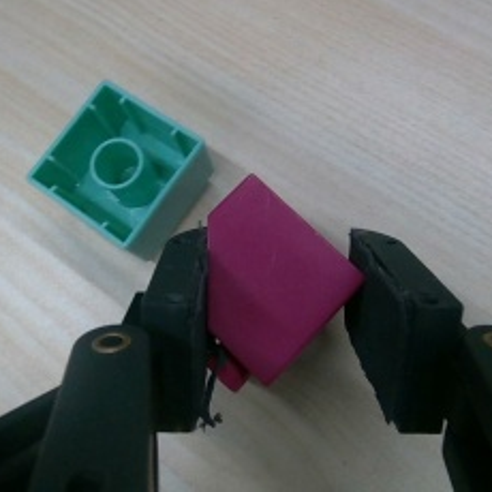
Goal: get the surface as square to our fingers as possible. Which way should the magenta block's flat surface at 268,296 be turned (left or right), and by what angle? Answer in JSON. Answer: {"turn": "right", "degrees": 8}
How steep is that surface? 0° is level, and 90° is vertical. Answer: 2°
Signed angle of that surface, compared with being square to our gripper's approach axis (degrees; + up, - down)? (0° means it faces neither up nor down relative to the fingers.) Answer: 33
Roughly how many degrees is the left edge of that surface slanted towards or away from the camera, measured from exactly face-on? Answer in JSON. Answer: {"direction": "away", "degrees": 3}
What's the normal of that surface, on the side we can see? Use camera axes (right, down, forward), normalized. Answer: (-0.10, -0.23, -0.97)
